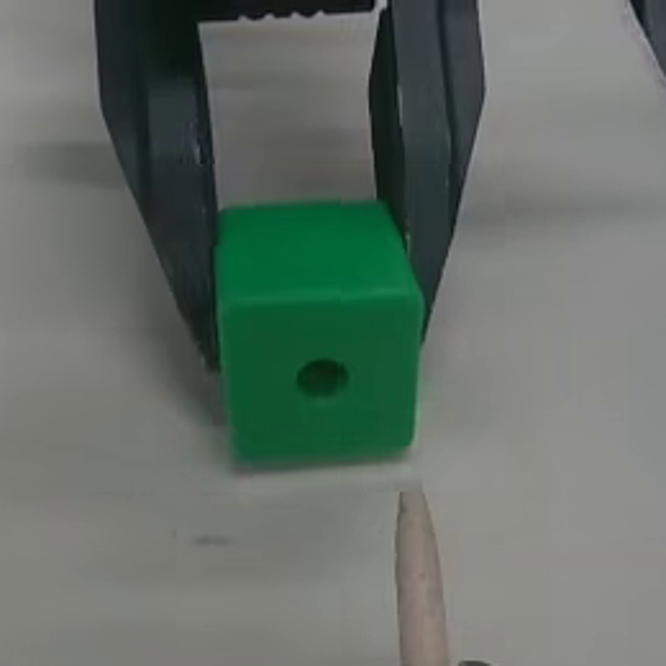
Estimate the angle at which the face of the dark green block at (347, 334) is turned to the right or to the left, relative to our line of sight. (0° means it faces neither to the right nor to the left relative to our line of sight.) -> right by 10 degrees
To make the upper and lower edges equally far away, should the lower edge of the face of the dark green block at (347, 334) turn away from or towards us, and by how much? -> turn it towards us by 33 degrees
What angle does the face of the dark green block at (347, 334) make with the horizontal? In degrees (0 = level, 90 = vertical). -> 83 degrees
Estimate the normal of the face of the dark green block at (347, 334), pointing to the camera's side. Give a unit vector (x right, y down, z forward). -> x=0.13, y=0.54, z=-0.83
